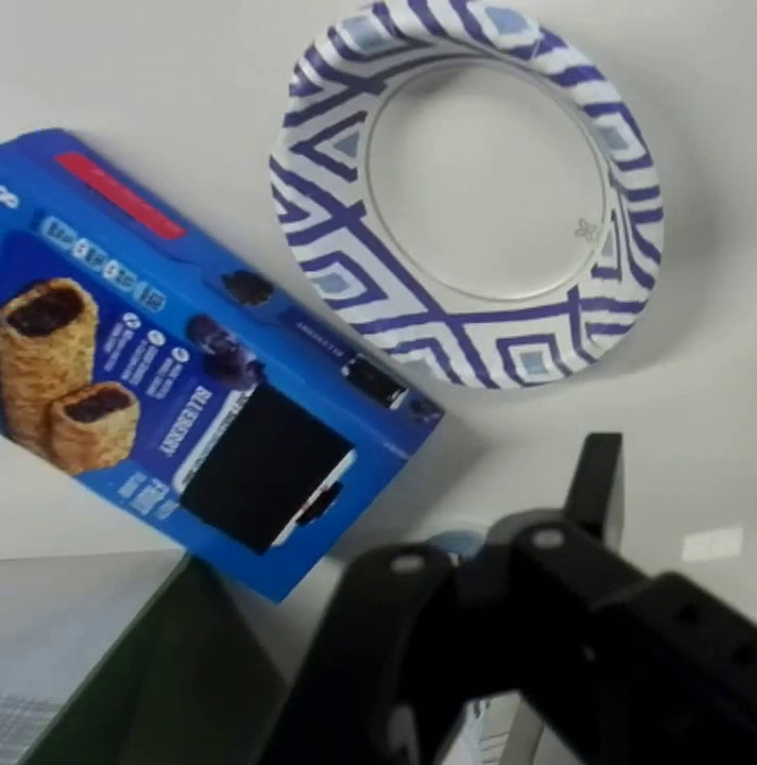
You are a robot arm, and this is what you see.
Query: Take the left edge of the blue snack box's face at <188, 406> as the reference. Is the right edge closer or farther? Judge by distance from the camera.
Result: Closer
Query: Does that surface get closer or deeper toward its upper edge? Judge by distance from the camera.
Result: Closer
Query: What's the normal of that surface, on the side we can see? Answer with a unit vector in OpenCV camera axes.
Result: [-0.42, 0.50, -0.76]
